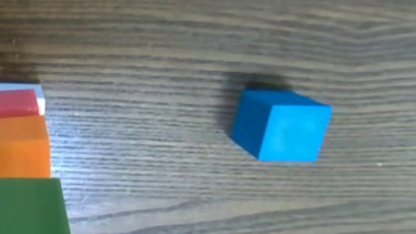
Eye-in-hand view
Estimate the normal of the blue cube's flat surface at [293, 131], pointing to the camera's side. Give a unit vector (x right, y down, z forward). (0.36, 0.28, -0.89)
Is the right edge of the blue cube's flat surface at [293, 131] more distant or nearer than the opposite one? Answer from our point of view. More distant.
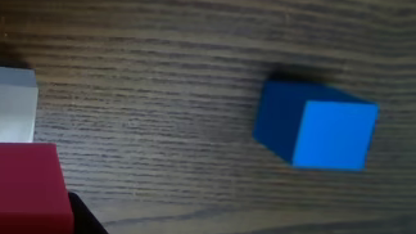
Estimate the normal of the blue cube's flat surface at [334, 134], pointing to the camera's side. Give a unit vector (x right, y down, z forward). (0.35, 0.31, -0.88)
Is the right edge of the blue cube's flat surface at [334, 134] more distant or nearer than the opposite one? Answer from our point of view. More distant.
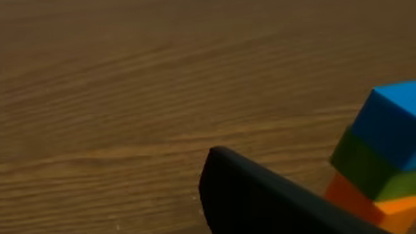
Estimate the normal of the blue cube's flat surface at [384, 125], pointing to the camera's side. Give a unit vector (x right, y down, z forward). (-0.79, 0.10, -0.60)
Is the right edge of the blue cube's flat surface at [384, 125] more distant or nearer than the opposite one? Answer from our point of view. Nearer.
